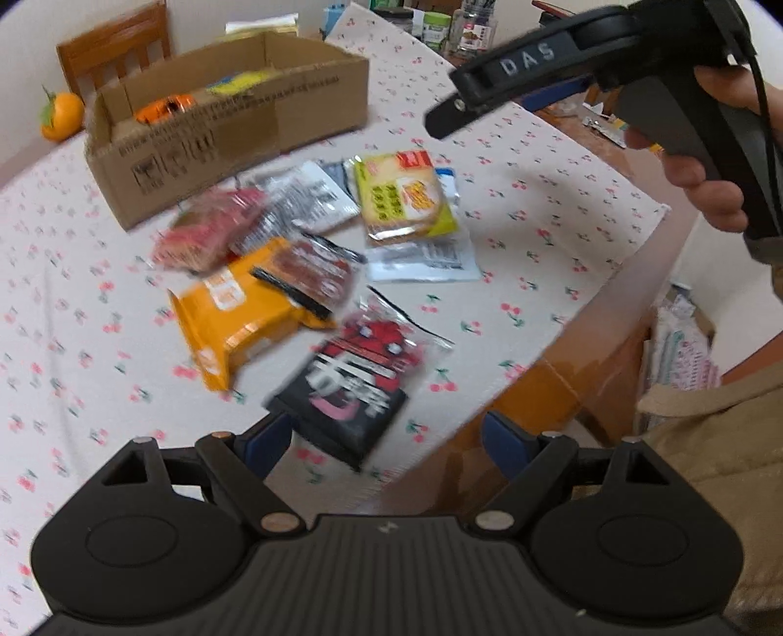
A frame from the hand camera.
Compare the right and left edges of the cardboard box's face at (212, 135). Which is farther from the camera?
right

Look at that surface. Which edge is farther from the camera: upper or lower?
lower

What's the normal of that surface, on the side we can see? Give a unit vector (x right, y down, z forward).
(0.63, 0.69, -0.36)

